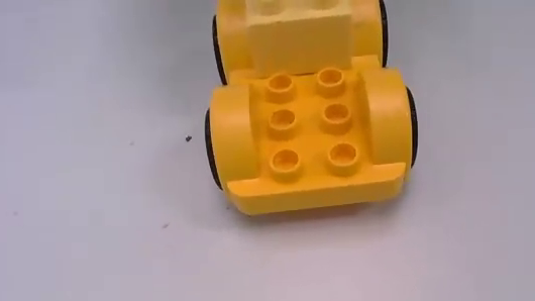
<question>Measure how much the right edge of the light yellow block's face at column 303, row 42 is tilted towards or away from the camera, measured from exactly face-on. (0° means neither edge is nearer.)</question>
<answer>3° away from the camera.</answer>
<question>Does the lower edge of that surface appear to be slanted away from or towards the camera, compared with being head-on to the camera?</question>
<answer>Away from the camera.</answer>
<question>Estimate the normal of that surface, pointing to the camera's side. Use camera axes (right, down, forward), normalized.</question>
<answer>[-0.01, 0.68, -0.73]</answer>
